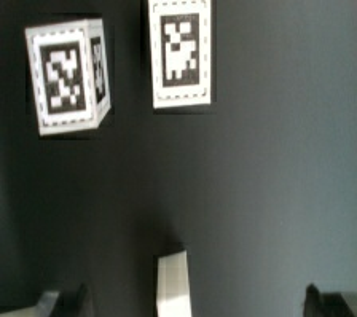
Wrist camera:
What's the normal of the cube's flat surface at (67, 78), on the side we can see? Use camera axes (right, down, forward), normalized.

[0.04, 0.28, -0.96]

